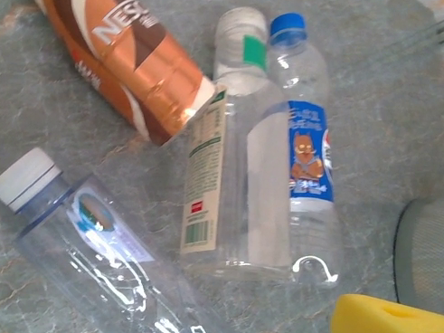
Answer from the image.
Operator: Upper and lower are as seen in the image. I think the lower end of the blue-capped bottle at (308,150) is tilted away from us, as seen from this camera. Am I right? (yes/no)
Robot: No
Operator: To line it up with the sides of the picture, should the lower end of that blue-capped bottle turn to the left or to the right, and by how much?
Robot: Turn it 5° left
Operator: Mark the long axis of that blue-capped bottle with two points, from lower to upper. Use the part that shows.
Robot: (320,285) and (295,11)
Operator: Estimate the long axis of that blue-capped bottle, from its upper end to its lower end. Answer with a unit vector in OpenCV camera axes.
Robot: x=0.02, y=0.94, z=-0.33
